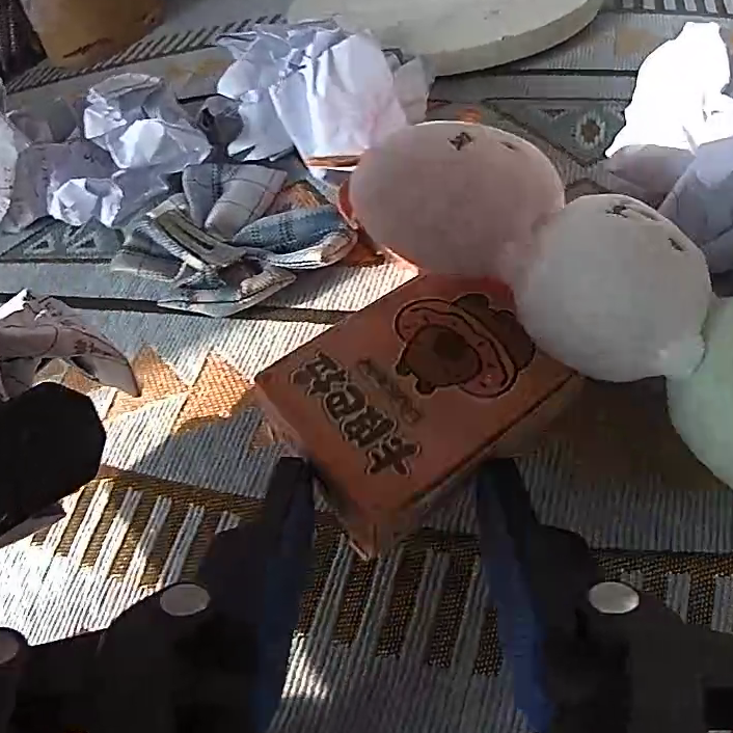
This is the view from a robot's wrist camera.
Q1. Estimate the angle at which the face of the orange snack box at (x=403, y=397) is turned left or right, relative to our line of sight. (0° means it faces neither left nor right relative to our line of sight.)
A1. left by 2°

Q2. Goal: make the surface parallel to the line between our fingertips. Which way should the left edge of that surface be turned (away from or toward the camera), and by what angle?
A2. turn it toward the camera by 3°

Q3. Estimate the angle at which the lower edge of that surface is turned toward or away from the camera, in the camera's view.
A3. toward by 25°

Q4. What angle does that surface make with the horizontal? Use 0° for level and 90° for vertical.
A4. 12°

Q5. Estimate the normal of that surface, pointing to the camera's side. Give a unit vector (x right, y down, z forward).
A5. (-0.08, -0.47, -0.88)

